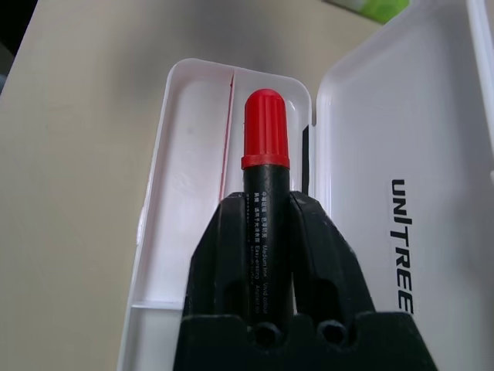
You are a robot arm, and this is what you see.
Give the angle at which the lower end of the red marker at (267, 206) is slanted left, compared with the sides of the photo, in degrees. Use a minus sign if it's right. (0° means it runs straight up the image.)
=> -1
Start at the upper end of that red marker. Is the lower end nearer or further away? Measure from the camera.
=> nearer
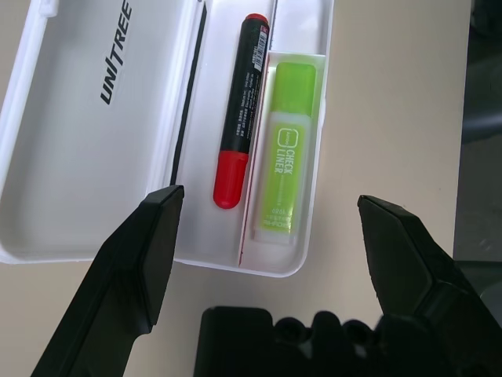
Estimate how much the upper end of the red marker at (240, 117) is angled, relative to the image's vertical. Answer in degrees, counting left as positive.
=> -9
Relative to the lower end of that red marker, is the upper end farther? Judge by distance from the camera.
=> yes
